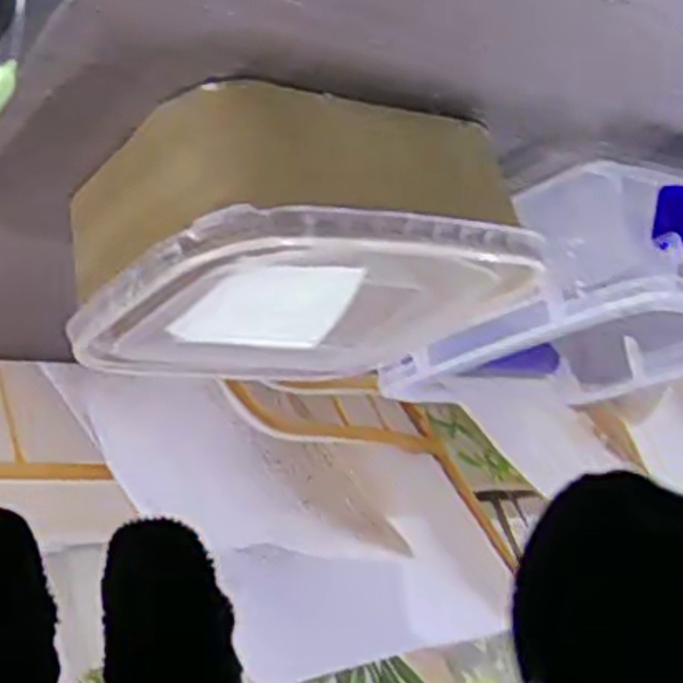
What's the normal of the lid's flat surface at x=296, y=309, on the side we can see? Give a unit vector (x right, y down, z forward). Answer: [0.25, 0.92, -0.31]
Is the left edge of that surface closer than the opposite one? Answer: yes
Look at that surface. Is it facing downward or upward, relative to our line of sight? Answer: down
